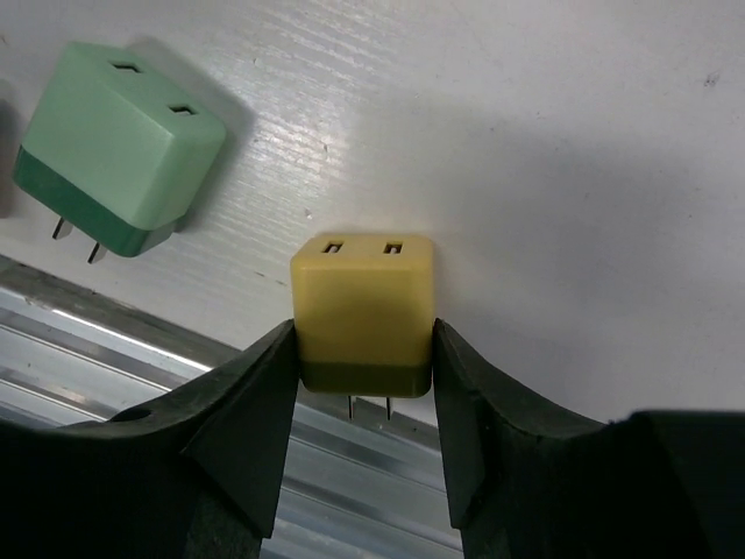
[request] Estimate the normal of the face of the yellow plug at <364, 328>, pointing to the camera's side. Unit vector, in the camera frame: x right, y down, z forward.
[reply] (-0.13, 0.33, -0.93)
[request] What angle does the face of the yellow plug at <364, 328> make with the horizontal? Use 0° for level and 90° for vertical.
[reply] 4°.
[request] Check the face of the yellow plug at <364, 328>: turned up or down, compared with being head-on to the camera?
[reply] Down.
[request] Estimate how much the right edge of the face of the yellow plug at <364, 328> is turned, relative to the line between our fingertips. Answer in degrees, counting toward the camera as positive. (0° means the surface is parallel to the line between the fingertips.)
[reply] 6
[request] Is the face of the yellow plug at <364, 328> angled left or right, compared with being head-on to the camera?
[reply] Left.
